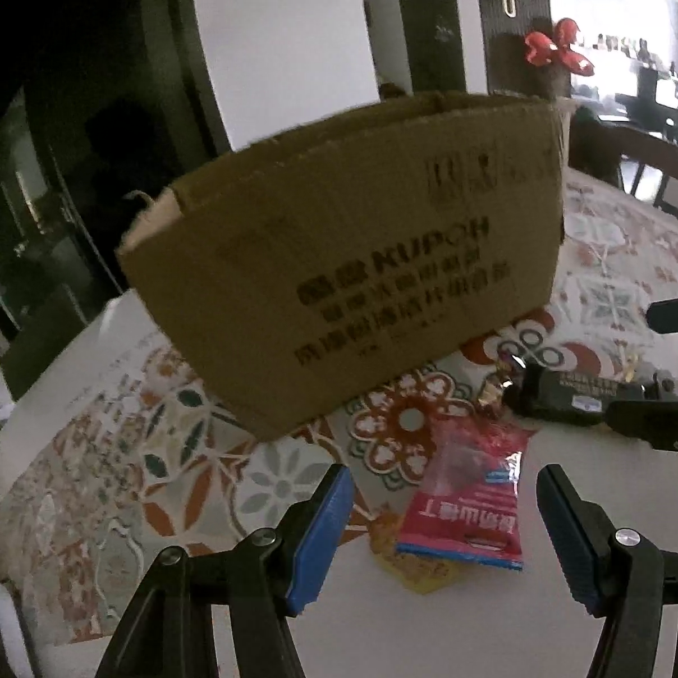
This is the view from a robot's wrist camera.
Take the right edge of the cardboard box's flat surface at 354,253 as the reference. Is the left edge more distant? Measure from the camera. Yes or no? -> No.
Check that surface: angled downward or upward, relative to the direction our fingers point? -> Downward.
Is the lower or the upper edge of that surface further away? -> The lower edge.
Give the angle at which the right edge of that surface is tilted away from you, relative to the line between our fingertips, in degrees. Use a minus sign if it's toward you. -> 29
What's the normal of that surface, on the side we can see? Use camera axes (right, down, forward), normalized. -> (0.28, 0.60, -0.75)
